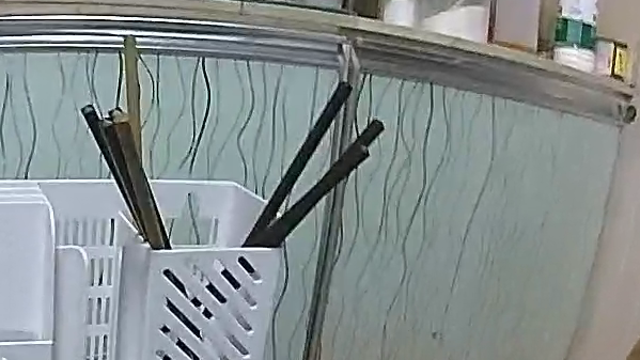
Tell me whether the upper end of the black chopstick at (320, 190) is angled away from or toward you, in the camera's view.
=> toward
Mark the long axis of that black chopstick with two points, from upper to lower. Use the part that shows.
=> (384, 125) and (255, 254)
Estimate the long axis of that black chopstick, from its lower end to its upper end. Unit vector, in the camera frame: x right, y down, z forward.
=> (0.68, -0.68, -0.28)
